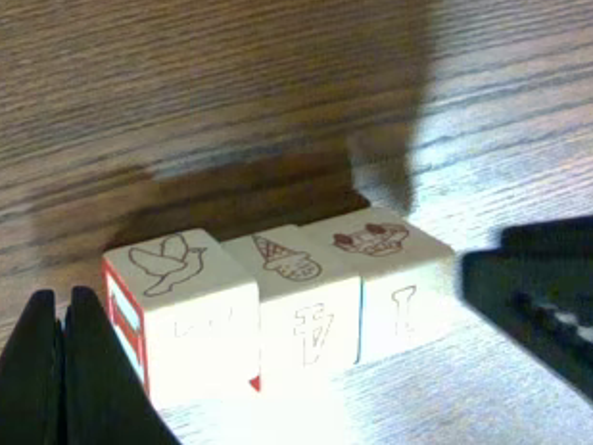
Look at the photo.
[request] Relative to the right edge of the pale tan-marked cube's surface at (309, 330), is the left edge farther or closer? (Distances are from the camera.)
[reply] closer
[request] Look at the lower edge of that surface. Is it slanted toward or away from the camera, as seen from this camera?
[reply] away
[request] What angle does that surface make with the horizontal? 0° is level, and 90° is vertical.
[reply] 1°
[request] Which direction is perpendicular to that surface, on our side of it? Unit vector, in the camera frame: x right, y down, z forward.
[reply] (0.57, 0.38, -0.73)
